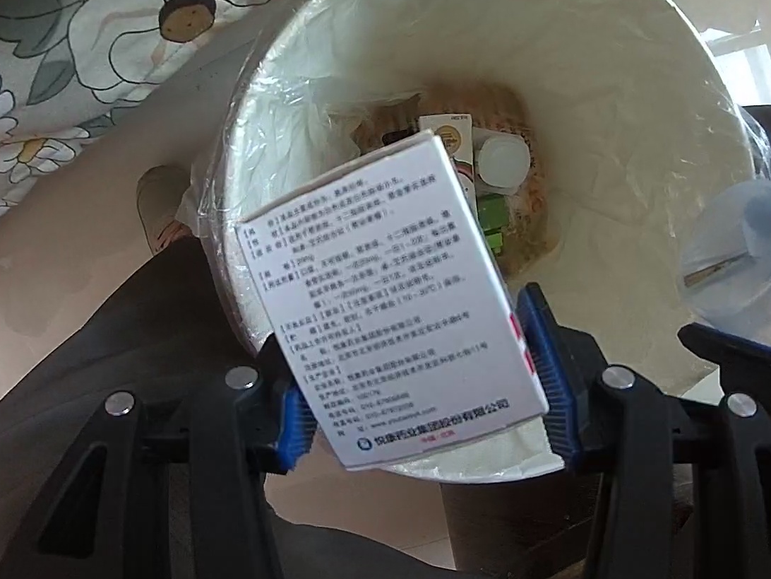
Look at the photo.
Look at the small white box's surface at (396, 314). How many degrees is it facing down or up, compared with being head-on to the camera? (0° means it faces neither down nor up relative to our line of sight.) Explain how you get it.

Normal (right, down, forward): [-0.22, 0.20, -0.95]
Result: 15° down

